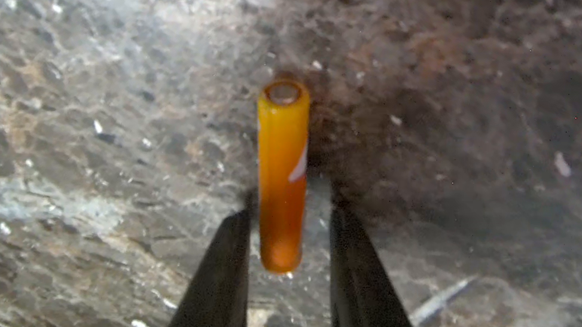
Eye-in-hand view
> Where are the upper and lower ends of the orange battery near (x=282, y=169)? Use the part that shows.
(x=285, y=79) and (x=278, y=273)
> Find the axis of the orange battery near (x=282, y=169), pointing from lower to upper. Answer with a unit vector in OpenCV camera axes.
x=0.04, y=-0.74, z=-0.67
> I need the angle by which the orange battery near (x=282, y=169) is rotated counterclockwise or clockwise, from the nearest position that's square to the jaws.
2° clockwise
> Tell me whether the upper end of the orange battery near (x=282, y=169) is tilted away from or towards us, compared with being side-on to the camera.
towards us
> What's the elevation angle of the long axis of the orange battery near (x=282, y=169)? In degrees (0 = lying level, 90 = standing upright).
1°
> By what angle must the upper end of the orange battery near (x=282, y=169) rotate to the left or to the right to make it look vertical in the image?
turn it 2° to the left
